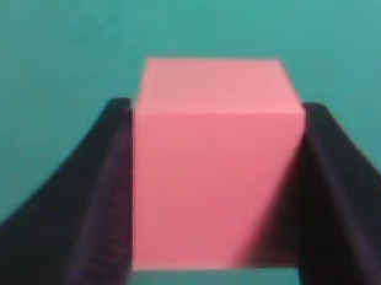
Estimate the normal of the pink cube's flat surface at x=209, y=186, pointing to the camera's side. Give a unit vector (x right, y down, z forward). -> x=0.03, y=0.40, z=-0.91
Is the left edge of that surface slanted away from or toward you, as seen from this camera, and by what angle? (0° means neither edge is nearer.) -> Toward me by 4 degrees.
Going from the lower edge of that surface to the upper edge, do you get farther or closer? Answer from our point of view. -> Closer.
